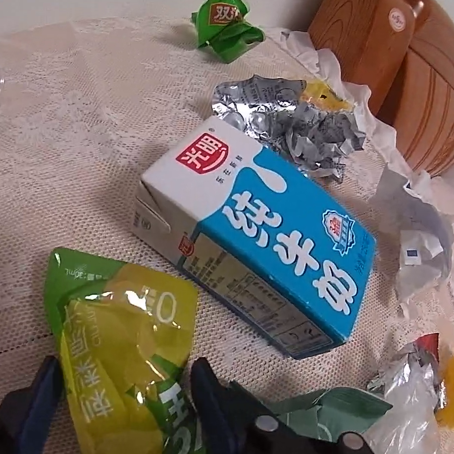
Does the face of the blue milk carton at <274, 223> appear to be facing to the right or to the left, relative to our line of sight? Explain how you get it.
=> Normal (right, down, forward): (0.34, -0.50, -0.80)
Result: right
